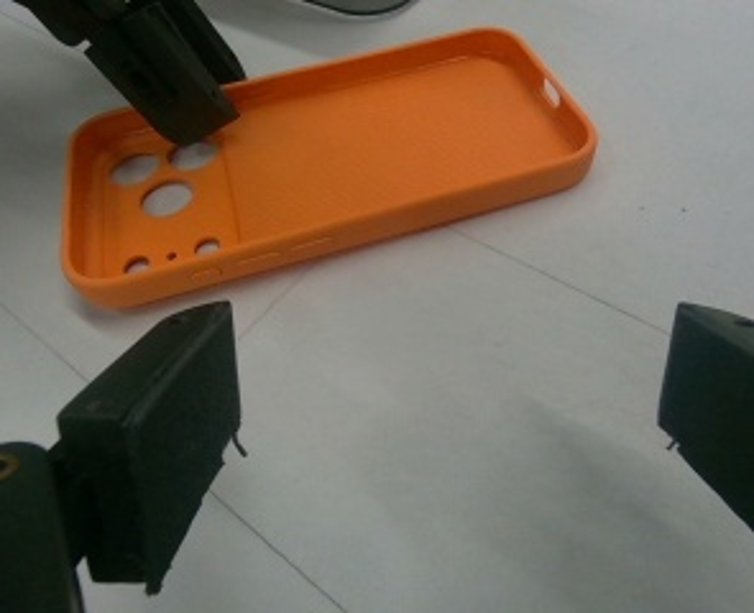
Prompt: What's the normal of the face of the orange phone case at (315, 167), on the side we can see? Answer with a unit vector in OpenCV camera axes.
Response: [-0.10, -0.54, -0.84]

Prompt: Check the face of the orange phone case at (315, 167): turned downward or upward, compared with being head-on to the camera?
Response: up

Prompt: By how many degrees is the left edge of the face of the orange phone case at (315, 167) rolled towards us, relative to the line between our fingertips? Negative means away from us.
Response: -4

